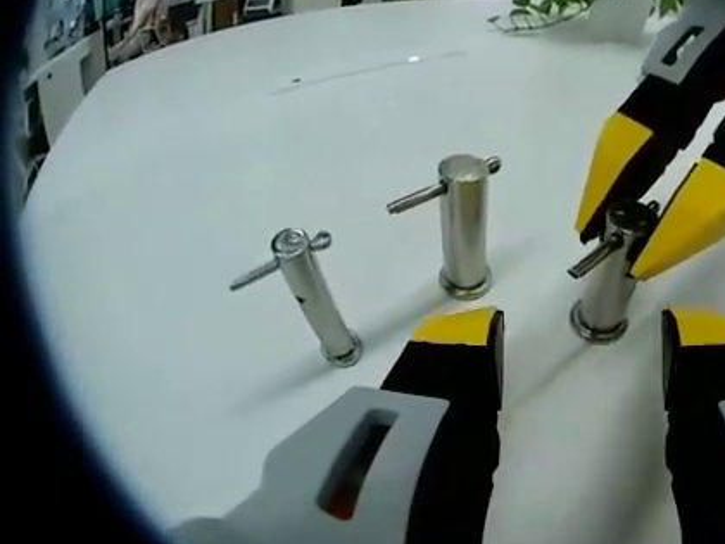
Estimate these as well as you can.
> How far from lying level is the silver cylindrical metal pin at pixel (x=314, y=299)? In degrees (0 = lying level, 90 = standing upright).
90 degrees
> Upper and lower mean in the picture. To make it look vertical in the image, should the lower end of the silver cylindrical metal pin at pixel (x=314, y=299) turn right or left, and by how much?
turn it 27 degrees left
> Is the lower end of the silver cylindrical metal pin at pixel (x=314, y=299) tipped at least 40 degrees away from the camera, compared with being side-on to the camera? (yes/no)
yes
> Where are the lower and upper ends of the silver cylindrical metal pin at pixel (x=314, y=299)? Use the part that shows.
(x=351, y=365) and (x=284, y=229)
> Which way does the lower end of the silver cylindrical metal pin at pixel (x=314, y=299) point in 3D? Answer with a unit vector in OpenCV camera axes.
(0.19, 0.66, 0.73)
